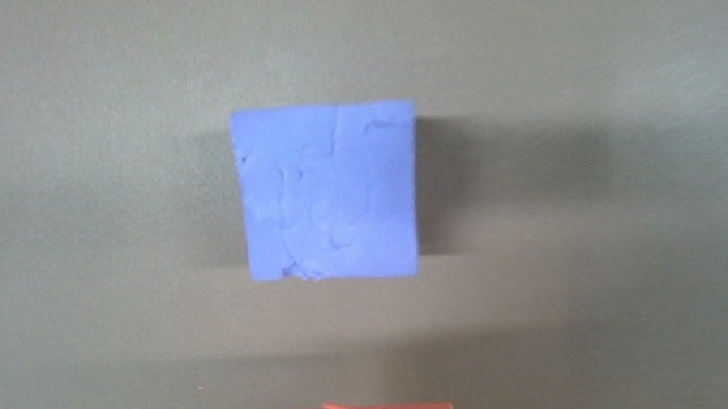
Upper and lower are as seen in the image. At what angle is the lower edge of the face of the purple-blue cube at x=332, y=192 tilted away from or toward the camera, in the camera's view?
away from the camera by 5 degrees
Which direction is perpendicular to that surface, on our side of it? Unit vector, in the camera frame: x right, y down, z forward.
x=-0.05, y=0.10, z=-0.99
